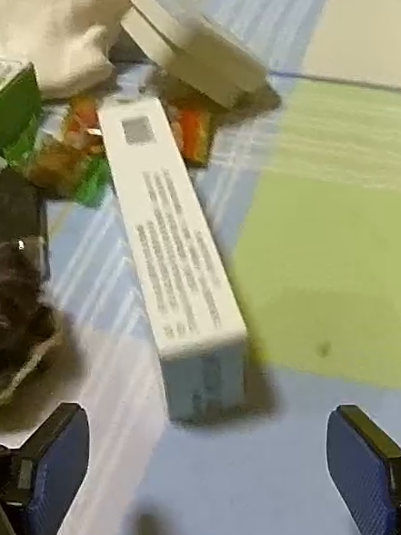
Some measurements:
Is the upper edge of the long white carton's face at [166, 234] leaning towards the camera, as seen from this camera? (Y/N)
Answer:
N
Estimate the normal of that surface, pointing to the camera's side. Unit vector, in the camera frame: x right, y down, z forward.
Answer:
(-0.09, -0.67, -0.74)
